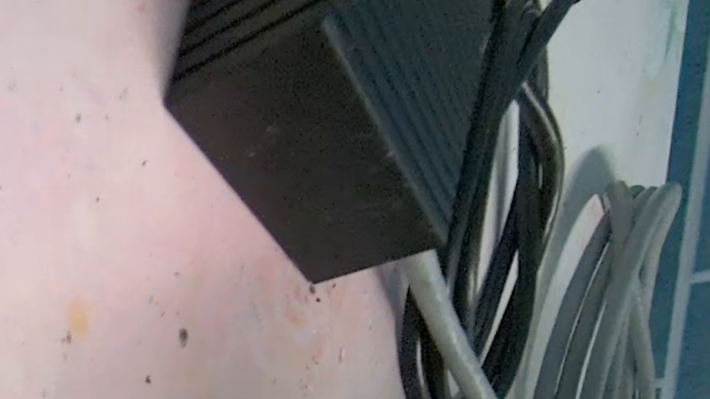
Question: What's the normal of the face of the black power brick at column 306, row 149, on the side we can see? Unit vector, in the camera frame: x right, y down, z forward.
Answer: [-0.02, 0.81, -0.58]

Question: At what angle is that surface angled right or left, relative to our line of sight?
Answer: left by 3 deg

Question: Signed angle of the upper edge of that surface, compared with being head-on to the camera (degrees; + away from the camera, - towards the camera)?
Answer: -51

